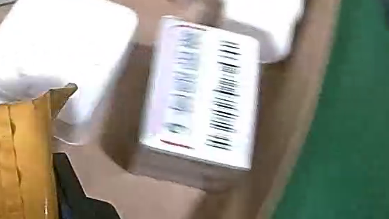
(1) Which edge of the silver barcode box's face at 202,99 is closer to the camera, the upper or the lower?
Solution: Lower
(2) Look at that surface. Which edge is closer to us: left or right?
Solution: Left
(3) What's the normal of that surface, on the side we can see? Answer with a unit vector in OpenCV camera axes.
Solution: x=0.21, y=-0.40, z=-0.89
